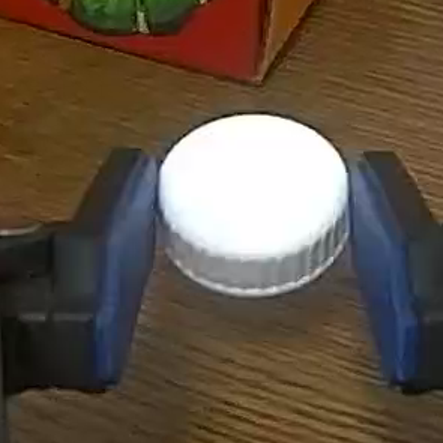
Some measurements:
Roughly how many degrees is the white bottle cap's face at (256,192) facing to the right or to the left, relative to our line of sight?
to the right by 1°

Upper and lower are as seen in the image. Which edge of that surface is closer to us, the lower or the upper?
the lower edge

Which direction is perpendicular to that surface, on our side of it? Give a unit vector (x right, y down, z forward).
x=-0.01, y=-0.60, z=-0.80

